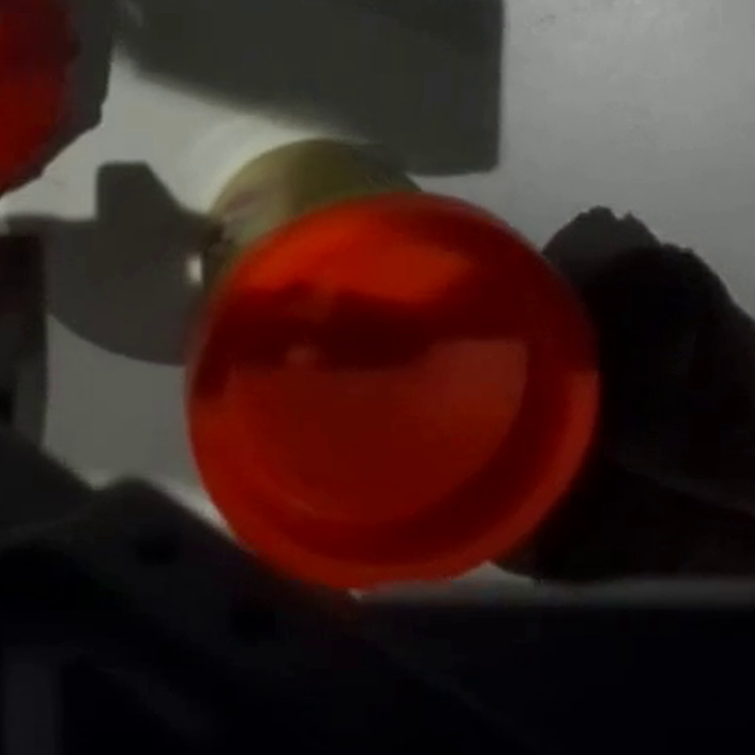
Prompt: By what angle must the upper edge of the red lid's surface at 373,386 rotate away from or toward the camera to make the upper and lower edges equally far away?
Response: Turn it away from the camera by 25°.

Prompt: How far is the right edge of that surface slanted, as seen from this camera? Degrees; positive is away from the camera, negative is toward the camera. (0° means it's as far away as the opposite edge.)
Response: 12

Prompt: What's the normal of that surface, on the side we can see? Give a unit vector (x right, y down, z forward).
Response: (0.20, 0.40, -0.89)

